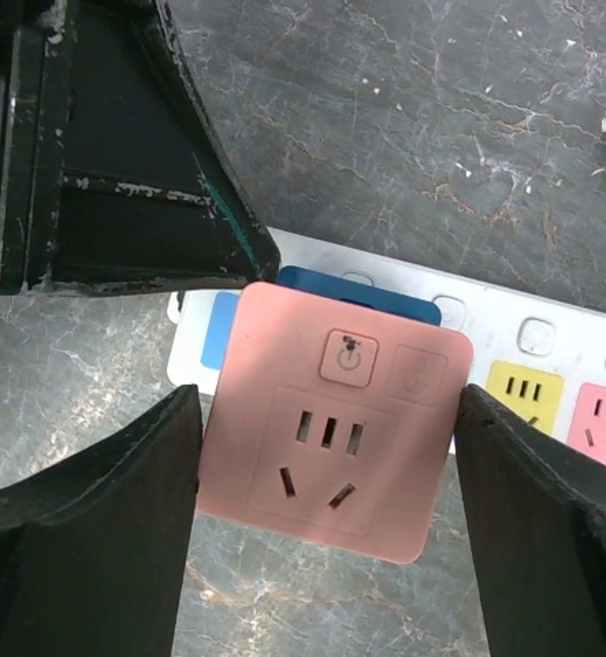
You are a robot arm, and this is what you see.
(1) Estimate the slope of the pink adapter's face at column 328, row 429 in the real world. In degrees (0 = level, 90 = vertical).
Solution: 0 degrees
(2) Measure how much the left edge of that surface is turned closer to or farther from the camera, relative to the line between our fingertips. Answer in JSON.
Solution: {"direction": "closer", "degrees": 2}
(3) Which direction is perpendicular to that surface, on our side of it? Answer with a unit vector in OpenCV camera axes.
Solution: x=-0.03, y=0.00, z=-1.00
